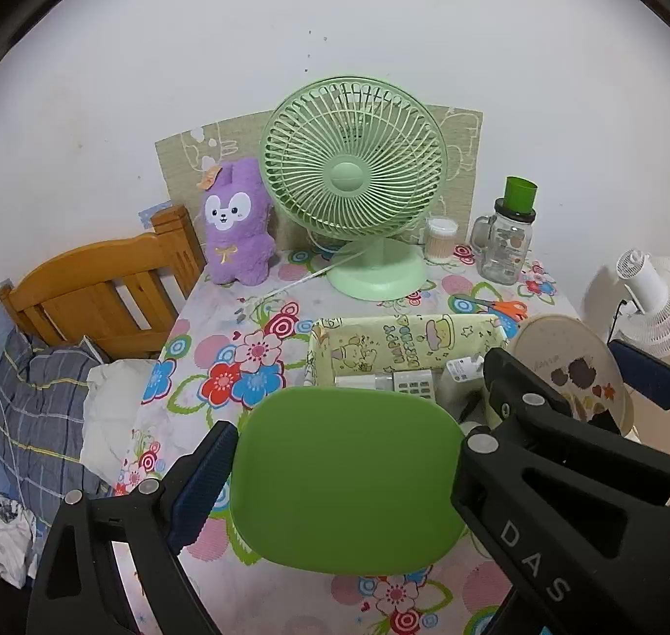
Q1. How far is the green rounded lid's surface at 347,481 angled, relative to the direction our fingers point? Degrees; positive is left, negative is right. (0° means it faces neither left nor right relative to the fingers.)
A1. -1

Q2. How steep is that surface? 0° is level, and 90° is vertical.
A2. 16 deg

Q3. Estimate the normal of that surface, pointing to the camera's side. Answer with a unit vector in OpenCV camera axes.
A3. x=-0.02, y=-0.51, z=-0.86

